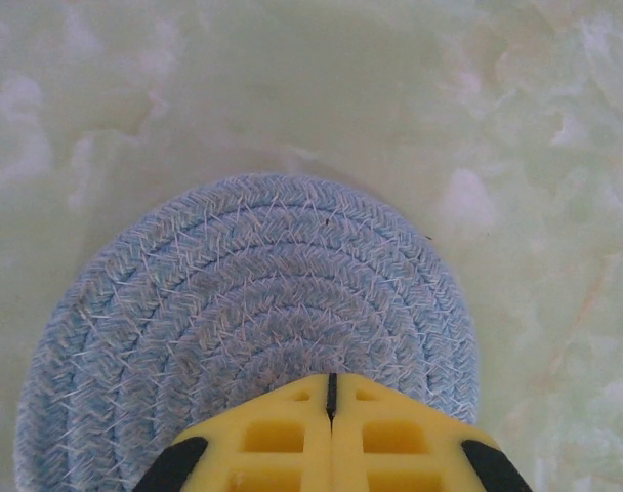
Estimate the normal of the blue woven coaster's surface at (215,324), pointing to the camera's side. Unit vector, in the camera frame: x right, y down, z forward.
(0.27, -0.02, -0.96)
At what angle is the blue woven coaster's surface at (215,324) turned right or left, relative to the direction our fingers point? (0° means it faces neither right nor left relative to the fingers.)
22° right
